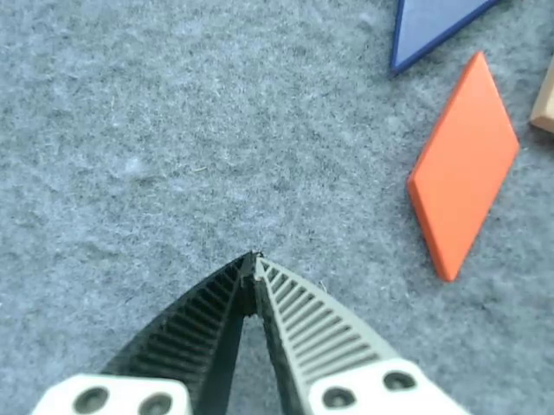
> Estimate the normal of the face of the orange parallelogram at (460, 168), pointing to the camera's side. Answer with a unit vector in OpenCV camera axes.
[-0.05, -0.08, -1.00]
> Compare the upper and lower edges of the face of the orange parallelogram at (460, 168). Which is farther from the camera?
Upper
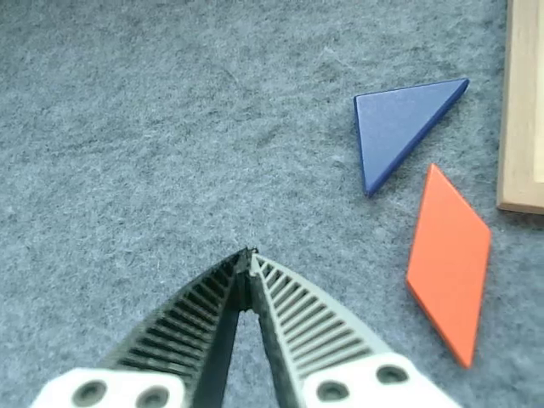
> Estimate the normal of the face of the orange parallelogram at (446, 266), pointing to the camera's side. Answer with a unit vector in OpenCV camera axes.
[-0.26, -0.32, -0.91]
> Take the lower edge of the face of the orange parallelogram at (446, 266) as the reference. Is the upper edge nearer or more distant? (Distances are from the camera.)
More distant
